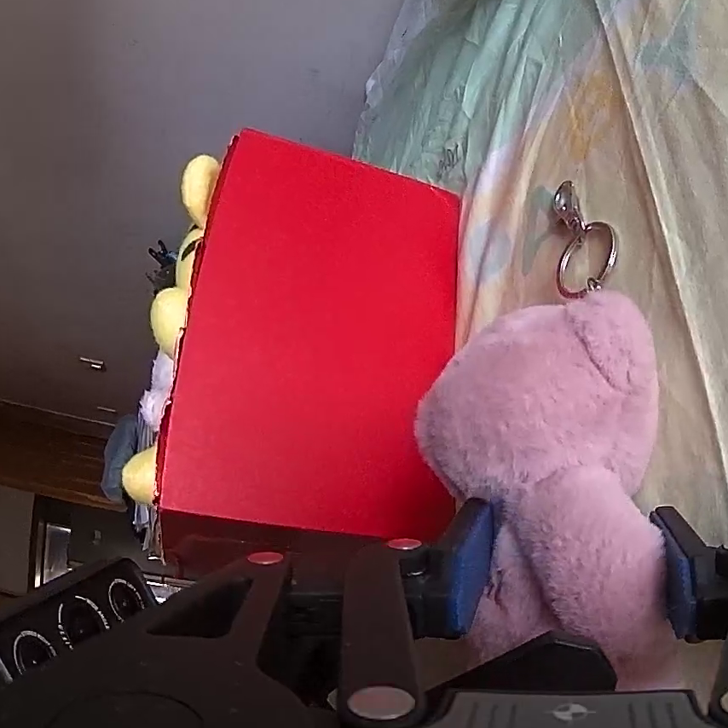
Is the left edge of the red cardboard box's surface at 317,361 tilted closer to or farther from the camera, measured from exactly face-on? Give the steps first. Normal (right, down, forward): x=0.33, y=-0.34, z=-0.88
Result: closer
